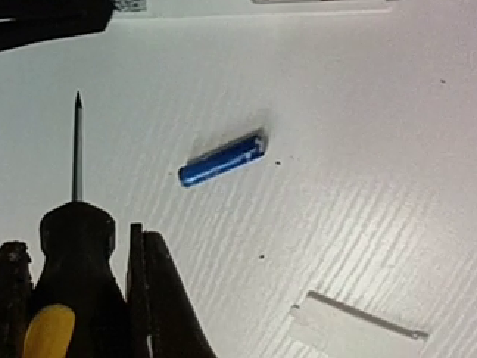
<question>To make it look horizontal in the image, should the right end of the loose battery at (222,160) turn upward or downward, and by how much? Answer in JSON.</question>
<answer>{"turn": "down", "degrees": 23}</answer>
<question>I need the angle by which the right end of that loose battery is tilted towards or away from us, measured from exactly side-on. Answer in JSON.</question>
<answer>{"direction": "towards", "degrees": 21}</answer>
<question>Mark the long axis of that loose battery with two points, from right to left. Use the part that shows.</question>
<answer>(265,141) and (179,178)</answer>
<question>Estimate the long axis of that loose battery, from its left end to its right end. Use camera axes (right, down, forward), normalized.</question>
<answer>[0.87, -0.35, -0.34]</answer>
